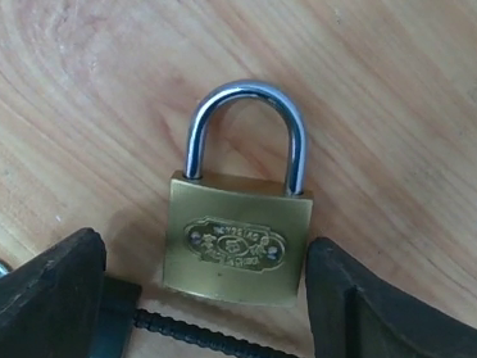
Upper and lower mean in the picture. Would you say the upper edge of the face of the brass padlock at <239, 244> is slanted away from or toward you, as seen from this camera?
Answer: toward
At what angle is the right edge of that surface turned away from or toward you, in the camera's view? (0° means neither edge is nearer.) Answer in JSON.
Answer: {"direction": "toward", "degrees": 7}
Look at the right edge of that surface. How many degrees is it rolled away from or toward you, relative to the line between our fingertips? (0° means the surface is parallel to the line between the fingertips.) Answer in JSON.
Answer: {"direction": "toward", "degrees": 7}
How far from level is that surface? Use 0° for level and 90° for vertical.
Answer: 1 deg
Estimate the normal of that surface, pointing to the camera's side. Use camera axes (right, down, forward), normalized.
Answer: (-0.10, 0.31, -0.95)
